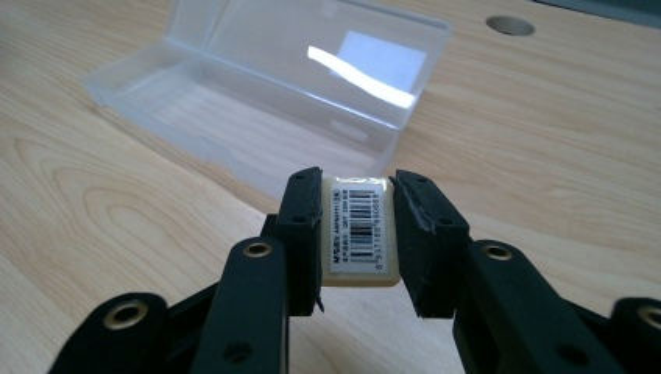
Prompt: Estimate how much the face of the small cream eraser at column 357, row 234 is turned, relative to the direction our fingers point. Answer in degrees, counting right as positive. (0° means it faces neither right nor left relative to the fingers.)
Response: 3

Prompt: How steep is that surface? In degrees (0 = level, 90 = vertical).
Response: 14°

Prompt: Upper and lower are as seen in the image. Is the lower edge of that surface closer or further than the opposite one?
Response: closer

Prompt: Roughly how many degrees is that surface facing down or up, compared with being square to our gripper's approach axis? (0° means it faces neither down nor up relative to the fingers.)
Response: 45° up

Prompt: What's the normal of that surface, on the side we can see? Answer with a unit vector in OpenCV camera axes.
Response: x=0.04, y=-0.46, z=-0.89

